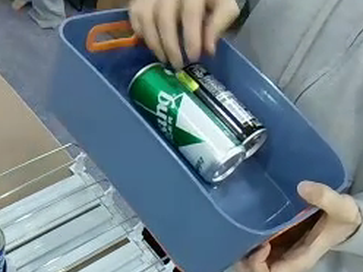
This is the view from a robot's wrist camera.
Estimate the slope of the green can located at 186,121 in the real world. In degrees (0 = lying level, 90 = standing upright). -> 1°
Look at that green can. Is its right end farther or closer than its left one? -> closer
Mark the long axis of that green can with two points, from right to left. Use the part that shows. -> 234,170 and 136,74
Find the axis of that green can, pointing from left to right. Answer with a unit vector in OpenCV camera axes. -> (0.66, 0.67, -0.34)
